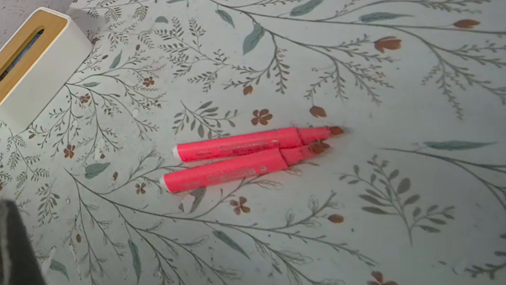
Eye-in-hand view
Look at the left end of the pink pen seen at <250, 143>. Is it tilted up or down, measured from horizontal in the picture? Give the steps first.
Ends: left <174, 155>; right <342, 129>
Result: down
